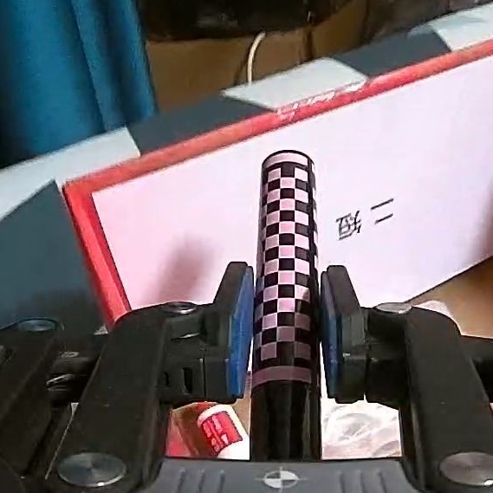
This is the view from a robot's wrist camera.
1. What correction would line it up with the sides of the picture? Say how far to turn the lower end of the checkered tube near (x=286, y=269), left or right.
Turn it right by 1°.
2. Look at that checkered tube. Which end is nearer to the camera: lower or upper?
Lower.
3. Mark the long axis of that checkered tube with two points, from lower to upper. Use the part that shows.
(x=283, y=386) and (x=289, y=151)
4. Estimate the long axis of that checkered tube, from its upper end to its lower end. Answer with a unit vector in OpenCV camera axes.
[-0.07, 0.71, -0.70]
